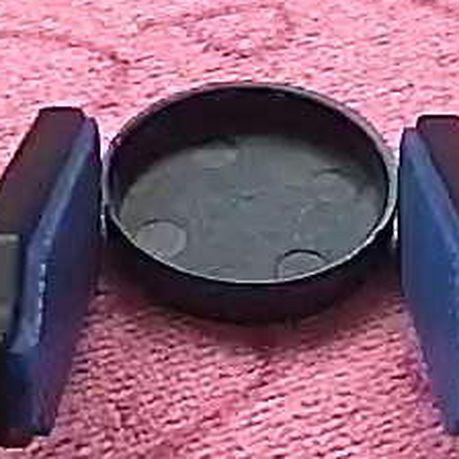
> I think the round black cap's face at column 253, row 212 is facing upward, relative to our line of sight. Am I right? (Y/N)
Y
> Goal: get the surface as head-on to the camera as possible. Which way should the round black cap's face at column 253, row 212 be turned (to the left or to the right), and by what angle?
Turn it 1° left.
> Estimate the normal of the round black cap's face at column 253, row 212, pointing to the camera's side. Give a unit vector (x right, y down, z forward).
[0.01, -0.63, -0.78]
